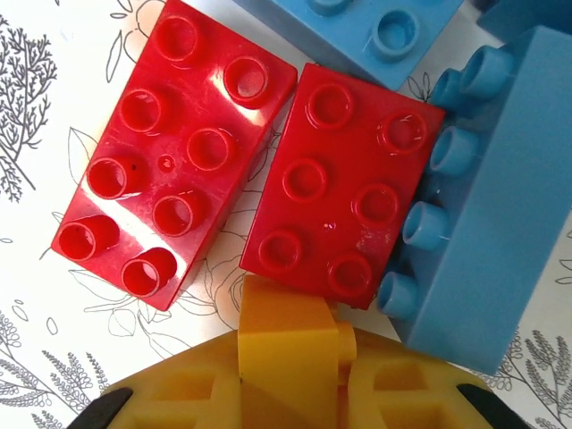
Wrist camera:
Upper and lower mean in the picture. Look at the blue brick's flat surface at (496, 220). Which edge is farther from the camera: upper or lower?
lower
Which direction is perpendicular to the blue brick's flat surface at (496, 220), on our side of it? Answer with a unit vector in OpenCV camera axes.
(-0.05, 0.14, -0.99)
